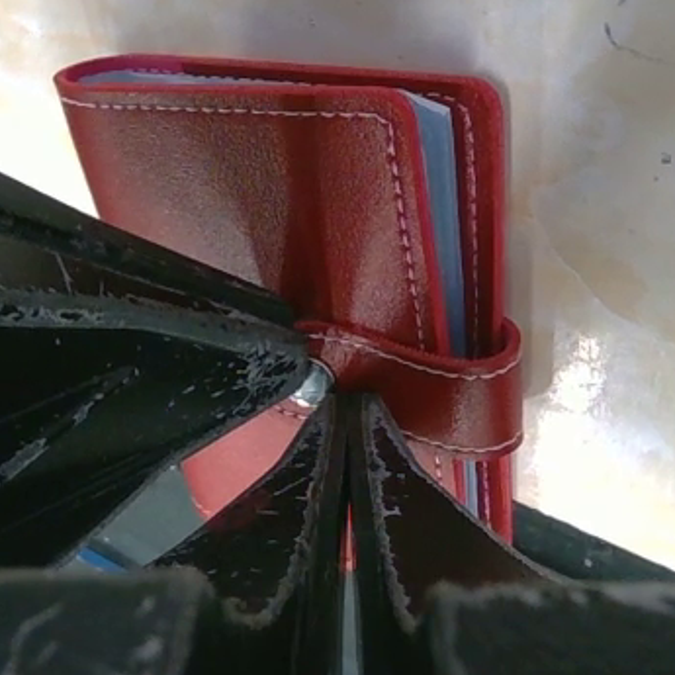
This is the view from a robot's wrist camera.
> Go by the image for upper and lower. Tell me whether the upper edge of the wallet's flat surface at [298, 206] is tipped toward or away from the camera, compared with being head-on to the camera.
Toward.
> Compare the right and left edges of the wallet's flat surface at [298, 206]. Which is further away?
Left.
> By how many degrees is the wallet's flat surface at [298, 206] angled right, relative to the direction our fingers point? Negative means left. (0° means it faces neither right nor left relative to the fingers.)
-29
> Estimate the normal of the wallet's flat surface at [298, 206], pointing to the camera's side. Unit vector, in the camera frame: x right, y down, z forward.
[-0.49, 0.56, -0.66]
